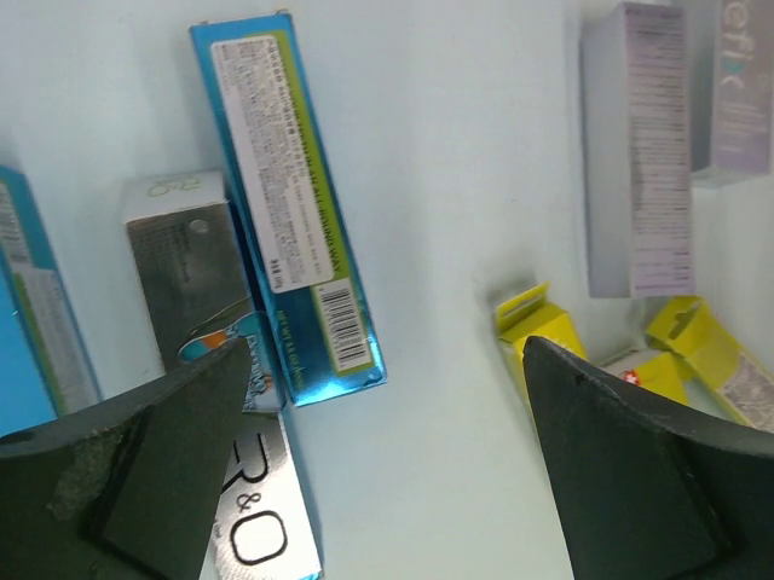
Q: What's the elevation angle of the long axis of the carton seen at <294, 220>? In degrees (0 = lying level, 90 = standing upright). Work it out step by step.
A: Ends: upper <238, 18>; lower <342, 395>
Axis, lower to upper (right, down, forward): [-0.26, -0.96, -0.06]
Up: [0.19, 0.00, -0.98]
Result: 0°
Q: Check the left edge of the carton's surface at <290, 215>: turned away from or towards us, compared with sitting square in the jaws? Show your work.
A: Normal (right, down, forward): [0.20, 0.00, -0.98]
Line between the fingertips: [1.00, -0.01, -0.01]
Result: Towards
